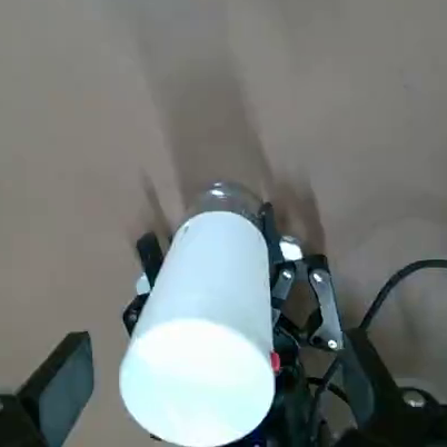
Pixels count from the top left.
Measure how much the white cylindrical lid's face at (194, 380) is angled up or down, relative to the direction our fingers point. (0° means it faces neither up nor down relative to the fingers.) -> down by 4°
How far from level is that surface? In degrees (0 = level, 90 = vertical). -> 5°
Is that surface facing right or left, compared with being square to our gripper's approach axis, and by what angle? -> left by 1°
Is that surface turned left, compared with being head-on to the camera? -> yes
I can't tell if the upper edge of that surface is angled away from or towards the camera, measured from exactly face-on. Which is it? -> towards
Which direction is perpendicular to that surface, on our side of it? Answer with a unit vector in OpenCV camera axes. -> (-0.07, 0.29, -0.96)
